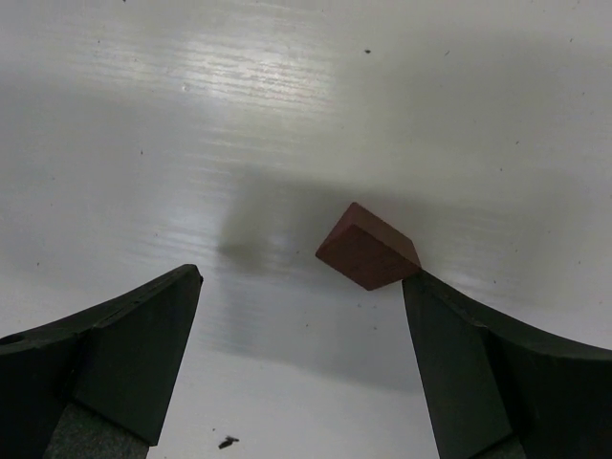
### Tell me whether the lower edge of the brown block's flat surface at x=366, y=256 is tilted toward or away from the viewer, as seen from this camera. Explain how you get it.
Normal (right, down, forward): (-0.20, 0.67, -0.72)
Result: away

